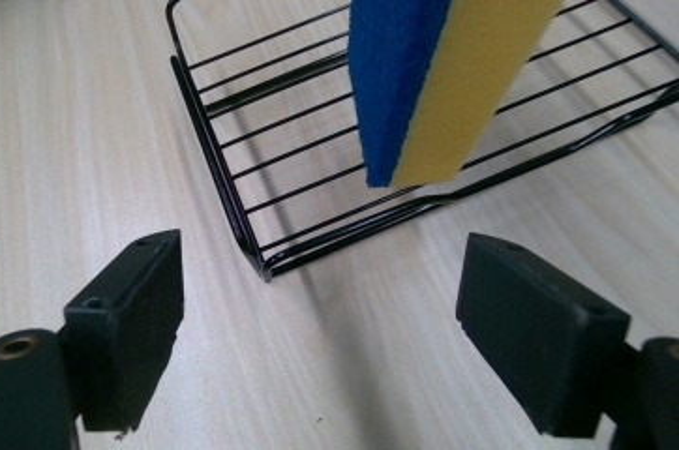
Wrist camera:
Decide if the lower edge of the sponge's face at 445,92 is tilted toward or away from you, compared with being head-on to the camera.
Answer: Away
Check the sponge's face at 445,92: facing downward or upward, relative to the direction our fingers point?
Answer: Down
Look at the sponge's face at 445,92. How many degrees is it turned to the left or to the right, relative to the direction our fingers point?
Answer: Left by 3°
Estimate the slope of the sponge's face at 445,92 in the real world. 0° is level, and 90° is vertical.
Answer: 84°
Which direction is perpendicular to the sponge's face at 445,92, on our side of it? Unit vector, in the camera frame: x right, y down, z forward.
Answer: [0.03, 0.87, -0.49]
